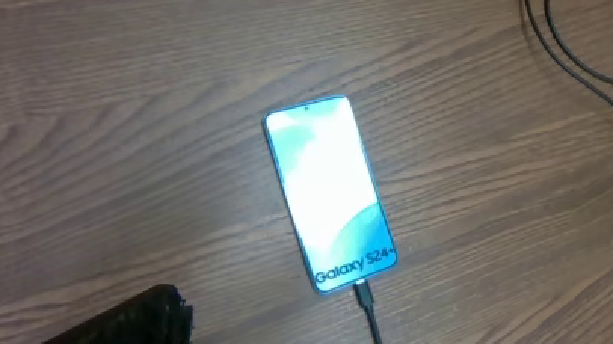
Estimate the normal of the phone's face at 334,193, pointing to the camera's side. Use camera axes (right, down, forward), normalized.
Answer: [0.10, -0.11, -0.99]
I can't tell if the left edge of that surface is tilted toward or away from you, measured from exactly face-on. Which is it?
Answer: toward
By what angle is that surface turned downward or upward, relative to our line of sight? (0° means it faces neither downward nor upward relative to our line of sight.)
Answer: 4 deg up
